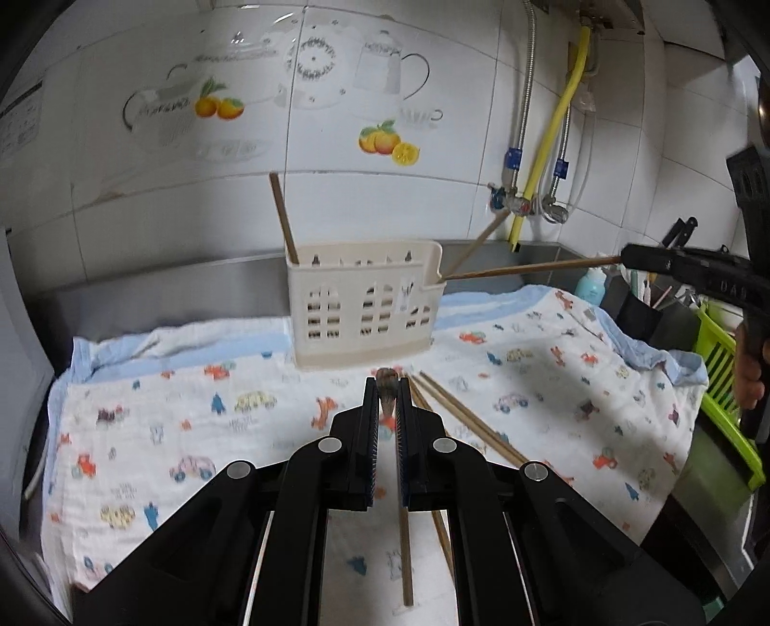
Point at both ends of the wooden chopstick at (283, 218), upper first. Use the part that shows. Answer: (272, 171) and (295, 265)
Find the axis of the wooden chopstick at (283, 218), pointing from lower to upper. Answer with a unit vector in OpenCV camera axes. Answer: [0.02, -0.58, -0.81]
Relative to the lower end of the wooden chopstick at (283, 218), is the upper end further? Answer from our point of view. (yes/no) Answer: no
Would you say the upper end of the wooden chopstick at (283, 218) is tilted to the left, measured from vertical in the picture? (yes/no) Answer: yes
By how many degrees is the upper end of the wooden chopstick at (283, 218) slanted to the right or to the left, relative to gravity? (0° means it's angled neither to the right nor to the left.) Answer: left by 12°
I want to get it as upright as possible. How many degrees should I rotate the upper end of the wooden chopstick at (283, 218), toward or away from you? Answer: turn it away from me by 19°
